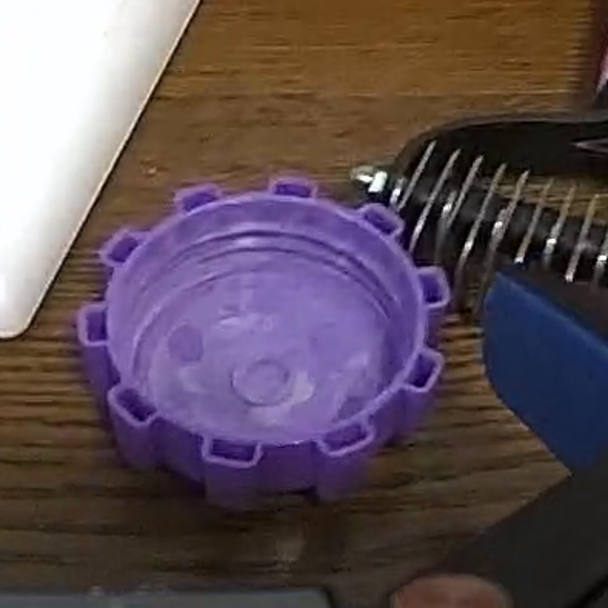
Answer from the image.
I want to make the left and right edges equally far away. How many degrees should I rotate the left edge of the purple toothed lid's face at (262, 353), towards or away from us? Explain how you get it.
Normal (right, down, forward): x=0.06, y=-0.42, z=-0.91
Result: Turn it away from us by 2 degrees.
